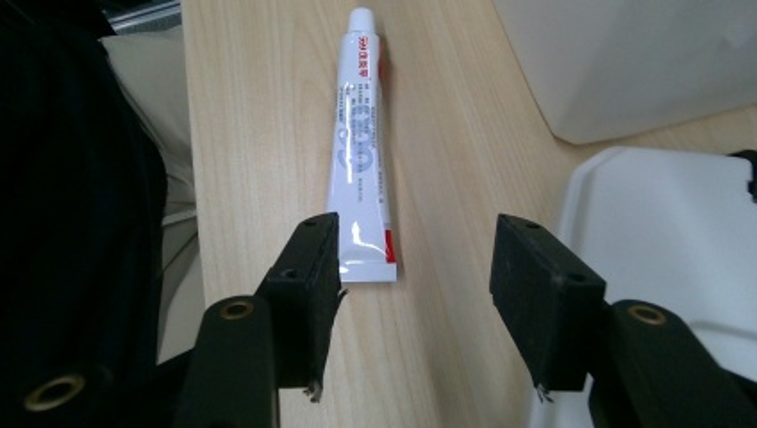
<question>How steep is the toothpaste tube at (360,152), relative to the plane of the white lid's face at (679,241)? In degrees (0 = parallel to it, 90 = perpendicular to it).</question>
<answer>4°</answer>
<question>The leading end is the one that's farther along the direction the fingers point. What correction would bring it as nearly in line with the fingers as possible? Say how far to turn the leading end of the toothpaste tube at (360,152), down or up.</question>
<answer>turn it down by 60°</answer>
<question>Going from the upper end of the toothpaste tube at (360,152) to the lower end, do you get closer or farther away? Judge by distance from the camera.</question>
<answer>closer</answer>
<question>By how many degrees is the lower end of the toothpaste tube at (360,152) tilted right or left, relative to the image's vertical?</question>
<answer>right by 2°</answer>
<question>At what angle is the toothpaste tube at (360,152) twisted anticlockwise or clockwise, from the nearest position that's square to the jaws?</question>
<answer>anticlockwise by 3°</answer>
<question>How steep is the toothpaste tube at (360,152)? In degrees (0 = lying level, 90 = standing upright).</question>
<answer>6°</answer>
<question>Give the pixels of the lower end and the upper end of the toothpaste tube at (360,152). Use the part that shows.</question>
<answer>(364,282) and (356,8)</answer>
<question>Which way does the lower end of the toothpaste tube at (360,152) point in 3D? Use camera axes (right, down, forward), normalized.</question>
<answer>(0.04, 0.98, -0.21)</answer>
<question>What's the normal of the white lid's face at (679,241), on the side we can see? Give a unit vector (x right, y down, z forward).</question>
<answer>(-0.17, -0.26, -0.95)</answer>
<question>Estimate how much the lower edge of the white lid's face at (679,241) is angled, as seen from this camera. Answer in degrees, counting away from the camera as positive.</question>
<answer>-13</answer>
